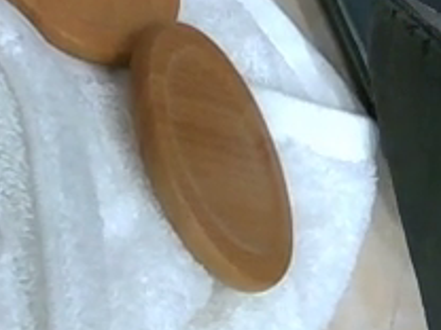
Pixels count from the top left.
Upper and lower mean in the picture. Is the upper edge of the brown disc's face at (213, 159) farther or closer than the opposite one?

farther

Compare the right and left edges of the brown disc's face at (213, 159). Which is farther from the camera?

right

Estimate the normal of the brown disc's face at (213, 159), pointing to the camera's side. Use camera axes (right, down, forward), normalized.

(0.85, -0.34, -0.41)

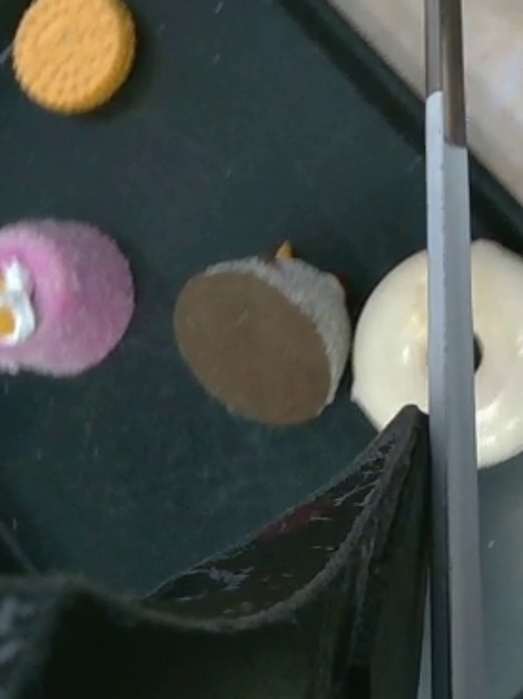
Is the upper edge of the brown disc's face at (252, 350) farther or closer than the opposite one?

closer

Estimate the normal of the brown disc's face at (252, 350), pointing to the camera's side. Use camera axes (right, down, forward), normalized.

(-0.57, 0.43, -0.70)

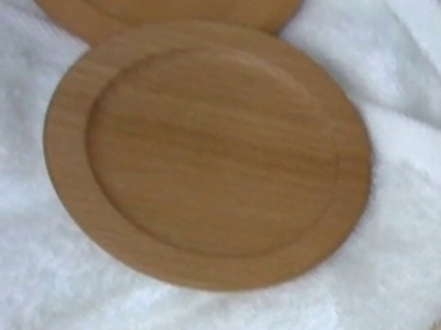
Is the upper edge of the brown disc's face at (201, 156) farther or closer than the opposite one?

farther

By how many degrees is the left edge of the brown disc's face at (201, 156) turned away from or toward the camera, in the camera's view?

away by 7 degrees

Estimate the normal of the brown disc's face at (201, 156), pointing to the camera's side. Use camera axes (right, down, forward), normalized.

(-0.09, -0.31, -0.95)

